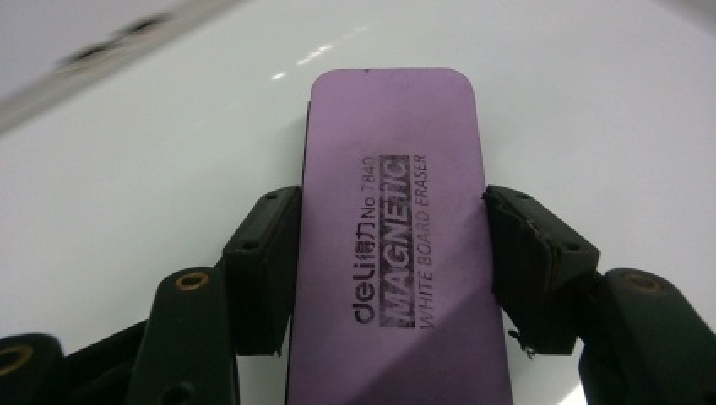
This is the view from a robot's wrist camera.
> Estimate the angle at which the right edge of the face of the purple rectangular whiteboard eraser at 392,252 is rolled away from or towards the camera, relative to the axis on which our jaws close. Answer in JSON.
{"direction": "none", "degrees": 0}
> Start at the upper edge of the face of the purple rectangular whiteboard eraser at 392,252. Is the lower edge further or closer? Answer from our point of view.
closer
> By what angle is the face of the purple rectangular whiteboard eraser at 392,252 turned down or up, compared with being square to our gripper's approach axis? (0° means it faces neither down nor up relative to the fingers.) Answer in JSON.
{"direction": "up", "degrees": 40}
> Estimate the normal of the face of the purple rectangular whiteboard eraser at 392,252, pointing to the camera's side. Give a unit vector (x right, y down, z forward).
x=-0.01, y=-0.38, z=-0.93
